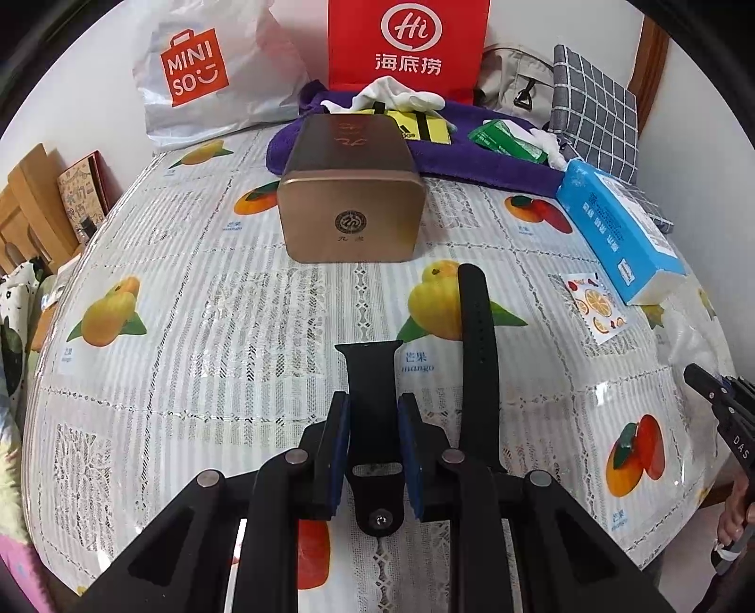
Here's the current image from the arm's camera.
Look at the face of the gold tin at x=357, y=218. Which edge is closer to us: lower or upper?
upper

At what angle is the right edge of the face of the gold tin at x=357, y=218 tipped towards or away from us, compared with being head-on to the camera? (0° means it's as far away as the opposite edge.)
away by 3°

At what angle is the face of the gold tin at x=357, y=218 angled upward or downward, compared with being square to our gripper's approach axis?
down by 41°

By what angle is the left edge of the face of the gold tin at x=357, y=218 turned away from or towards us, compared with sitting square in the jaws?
towards by 5°

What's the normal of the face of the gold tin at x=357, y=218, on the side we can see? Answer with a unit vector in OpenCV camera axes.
x=0.09, y=0.79, z=-0.61

